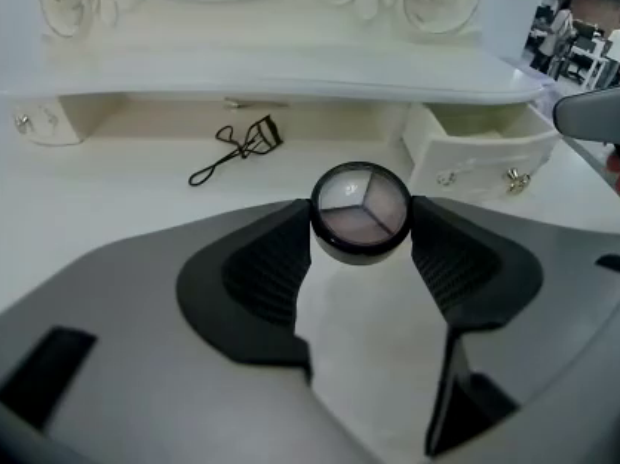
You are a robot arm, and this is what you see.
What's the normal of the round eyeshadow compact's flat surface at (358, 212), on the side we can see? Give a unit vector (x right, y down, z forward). x=-0.07, y=-0.29, z=-0.95
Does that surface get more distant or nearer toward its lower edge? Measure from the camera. nearer
